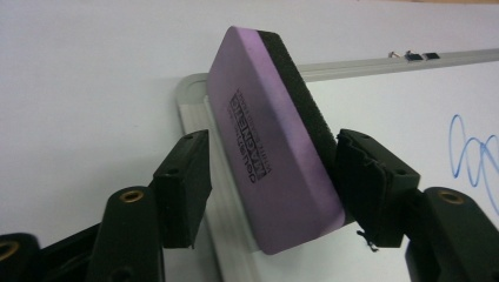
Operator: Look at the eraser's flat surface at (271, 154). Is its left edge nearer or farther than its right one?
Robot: Farther.
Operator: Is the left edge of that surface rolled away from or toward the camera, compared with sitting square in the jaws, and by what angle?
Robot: 52 deg away from the camera.
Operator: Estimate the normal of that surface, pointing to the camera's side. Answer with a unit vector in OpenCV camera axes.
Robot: [-0.79, 0.03, -0.61]
